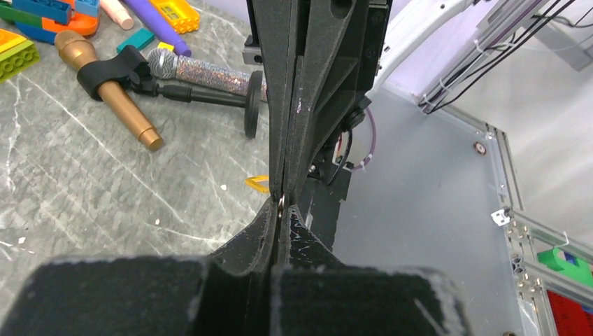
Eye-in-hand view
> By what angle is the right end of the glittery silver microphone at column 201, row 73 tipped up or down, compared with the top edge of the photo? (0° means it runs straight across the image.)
15° down.
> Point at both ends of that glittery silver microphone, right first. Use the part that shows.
column 249, row 86 and column 147, row 59
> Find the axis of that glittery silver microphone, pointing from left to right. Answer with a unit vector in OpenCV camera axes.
[0.91, 0.16, 0.39]
